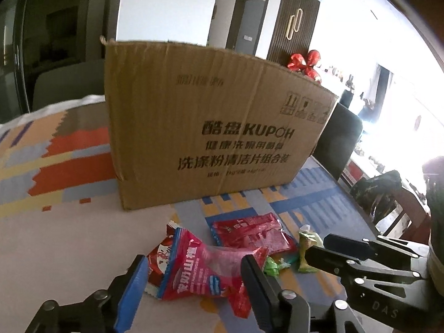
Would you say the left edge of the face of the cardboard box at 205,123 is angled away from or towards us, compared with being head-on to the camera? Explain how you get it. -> Normal (right, down, forward): (0.41, 0.64, -0.65)
Result: Towards us
